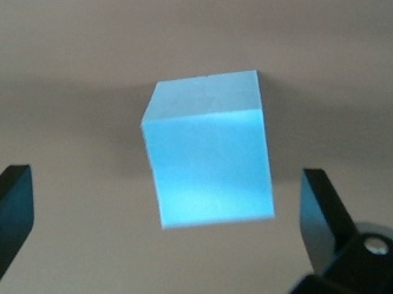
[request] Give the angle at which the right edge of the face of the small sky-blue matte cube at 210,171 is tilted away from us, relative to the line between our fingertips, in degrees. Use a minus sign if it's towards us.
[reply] -4
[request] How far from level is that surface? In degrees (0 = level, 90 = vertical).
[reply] 2°
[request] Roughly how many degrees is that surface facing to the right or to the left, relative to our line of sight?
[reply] left by 3°
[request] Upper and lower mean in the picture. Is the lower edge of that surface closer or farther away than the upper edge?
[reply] farther away
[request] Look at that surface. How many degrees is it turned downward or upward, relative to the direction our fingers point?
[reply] down by 4°
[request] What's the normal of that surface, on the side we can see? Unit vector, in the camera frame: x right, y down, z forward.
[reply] (-0.08, 0.46, -0.89)
